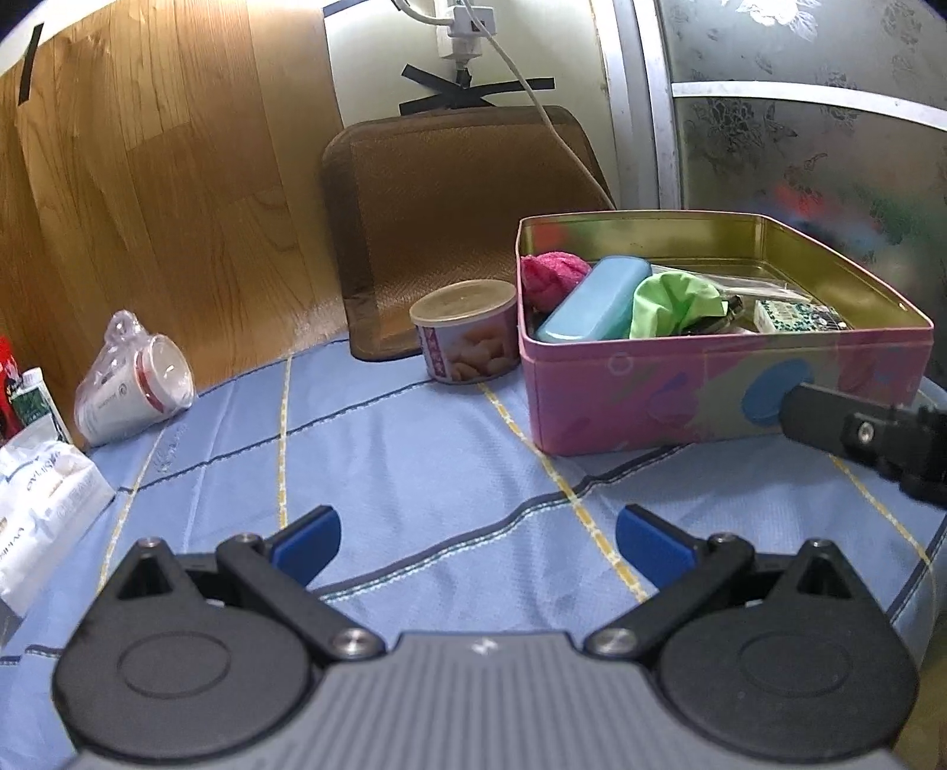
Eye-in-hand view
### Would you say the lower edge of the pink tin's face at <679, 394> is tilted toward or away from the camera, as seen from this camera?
away

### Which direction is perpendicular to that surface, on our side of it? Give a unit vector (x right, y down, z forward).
[-0.11, 0.54, -0.84]

